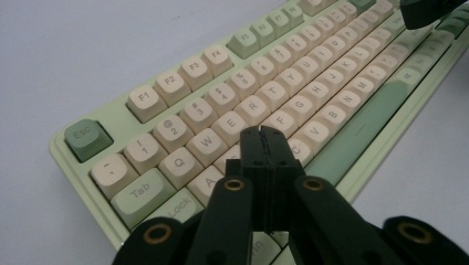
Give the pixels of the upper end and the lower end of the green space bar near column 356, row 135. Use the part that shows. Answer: column 403, row 83 and column 316, row 181
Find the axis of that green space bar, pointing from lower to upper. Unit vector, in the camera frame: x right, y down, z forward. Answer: [0.72, -0.57, 0.40]
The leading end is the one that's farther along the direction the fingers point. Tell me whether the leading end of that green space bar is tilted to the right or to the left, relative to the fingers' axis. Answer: right
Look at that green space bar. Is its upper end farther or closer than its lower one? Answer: farther
